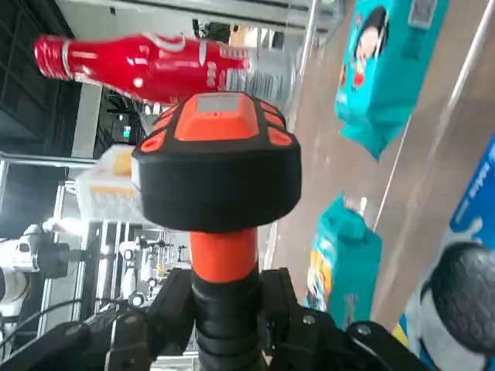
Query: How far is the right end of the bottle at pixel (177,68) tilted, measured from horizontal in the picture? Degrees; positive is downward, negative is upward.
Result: 3
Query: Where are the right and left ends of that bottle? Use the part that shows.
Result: (295,75) and (35,59)
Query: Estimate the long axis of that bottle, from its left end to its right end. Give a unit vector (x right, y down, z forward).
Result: [1.00, 0.04, 0.04]
